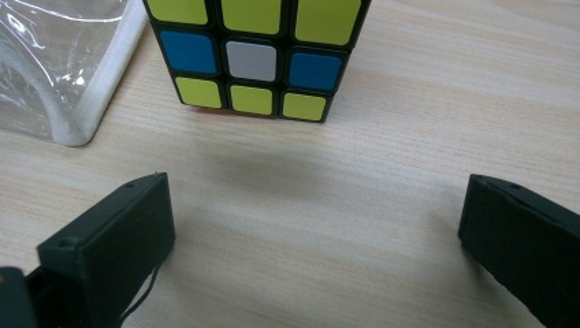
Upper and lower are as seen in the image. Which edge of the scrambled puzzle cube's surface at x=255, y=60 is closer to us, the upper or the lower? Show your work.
Normal (right, down, forward): x=-0.10, y=0.89, z=-0.44
Result: the upper edge
